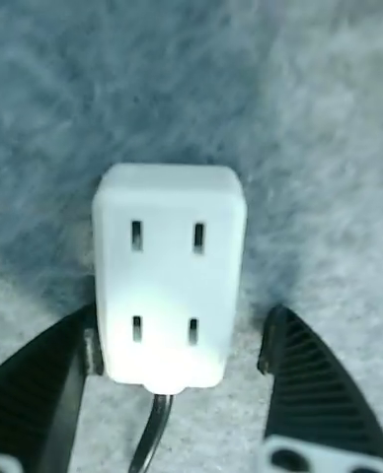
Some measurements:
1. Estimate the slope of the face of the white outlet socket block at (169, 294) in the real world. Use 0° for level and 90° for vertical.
6 degrees
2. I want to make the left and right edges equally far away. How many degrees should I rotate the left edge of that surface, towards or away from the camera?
Turn it 2 degrees away from the camera
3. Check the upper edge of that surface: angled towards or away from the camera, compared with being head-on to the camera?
Towards
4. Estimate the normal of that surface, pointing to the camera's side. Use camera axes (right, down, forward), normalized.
(0.07, 0.43, -0.90)
